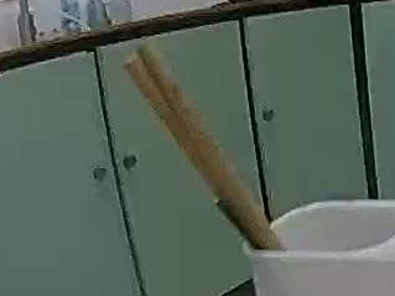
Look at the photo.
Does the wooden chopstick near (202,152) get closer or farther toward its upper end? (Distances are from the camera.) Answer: closer
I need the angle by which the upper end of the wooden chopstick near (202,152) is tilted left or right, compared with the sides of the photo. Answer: left by 35 deg
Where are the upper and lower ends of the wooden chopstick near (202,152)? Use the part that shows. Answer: (133,50) and (274,253)
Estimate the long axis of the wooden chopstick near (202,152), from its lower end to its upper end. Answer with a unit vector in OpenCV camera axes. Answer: x=-0.58, y=-0.80, z=-0.15
